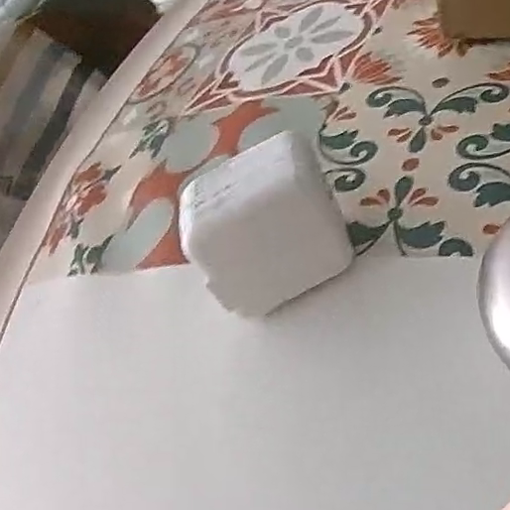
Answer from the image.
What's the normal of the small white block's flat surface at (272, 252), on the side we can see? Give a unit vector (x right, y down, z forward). [0.14, 0.66, -0.74]
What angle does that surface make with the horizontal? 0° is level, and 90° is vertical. 88 degrees.
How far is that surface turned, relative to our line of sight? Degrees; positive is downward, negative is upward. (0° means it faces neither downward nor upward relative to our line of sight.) 42
